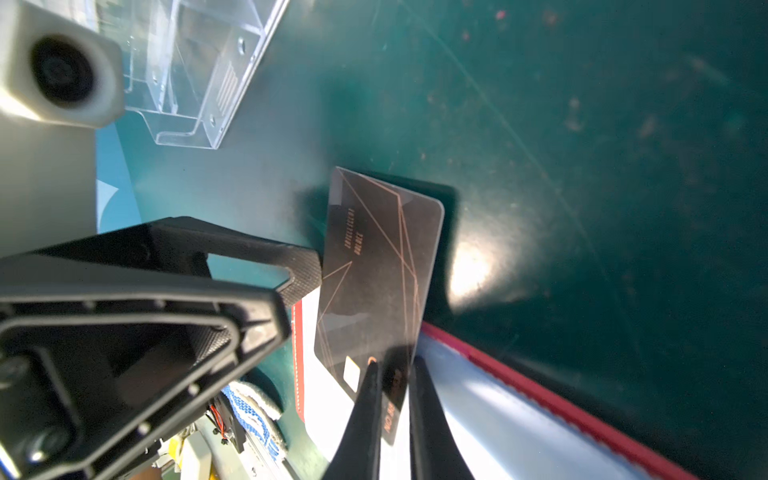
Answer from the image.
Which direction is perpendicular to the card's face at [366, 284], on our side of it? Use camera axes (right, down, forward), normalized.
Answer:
x=-0.68, y=0.15, z=-0.72
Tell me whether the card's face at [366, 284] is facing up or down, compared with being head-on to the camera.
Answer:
Down.
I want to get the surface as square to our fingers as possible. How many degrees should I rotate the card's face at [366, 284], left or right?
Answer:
Turn it right by 43°.
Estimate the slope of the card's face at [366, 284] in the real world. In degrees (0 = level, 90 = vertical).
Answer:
7°.
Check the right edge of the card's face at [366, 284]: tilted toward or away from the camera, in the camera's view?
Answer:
Toward.
